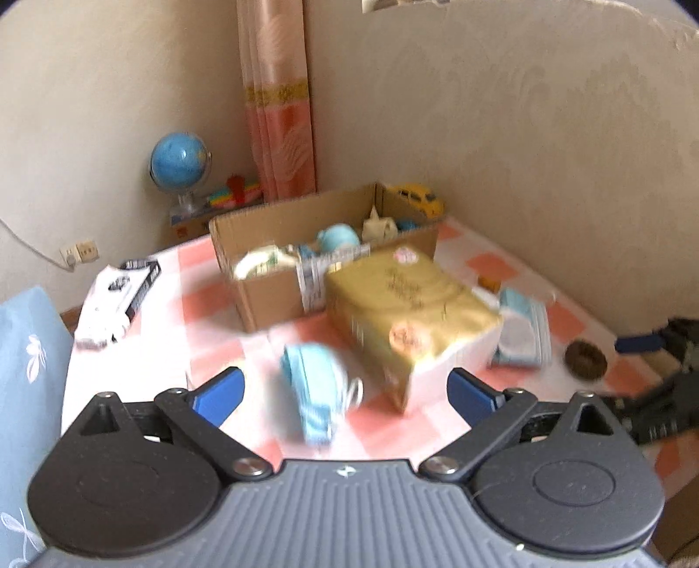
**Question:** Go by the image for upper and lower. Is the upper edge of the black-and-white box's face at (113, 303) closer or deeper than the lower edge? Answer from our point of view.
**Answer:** Deeper

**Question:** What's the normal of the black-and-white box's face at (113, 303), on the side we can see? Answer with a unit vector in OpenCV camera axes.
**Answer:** (0.01, -0.79, -0.62)

